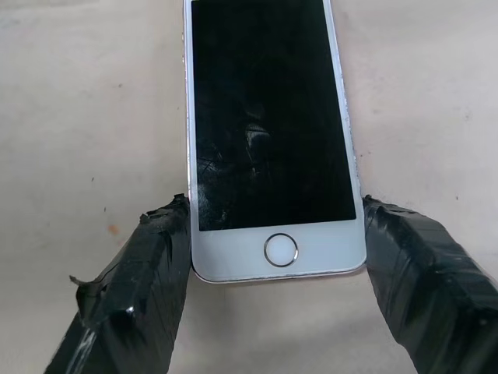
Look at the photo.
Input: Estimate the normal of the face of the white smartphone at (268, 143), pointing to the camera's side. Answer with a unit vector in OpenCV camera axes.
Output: x=0.02, y=-0.21, z=-0.98
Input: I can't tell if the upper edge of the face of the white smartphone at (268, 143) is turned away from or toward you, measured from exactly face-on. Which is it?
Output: away from me
